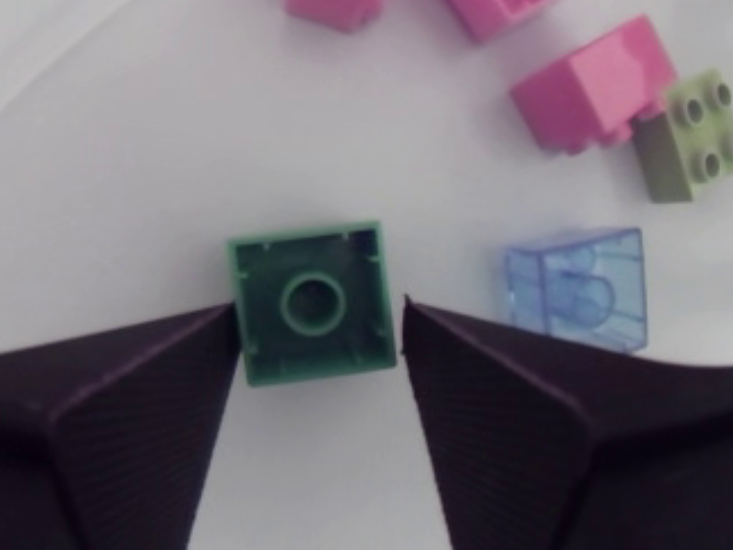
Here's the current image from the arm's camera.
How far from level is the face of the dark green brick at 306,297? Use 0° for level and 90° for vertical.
3°.
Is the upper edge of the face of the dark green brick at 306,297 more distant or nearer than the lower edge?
Nearer.
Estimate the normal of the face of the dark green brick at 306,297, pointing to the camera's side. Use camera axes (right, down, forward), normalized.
[0.22, 0.11, -0.97]
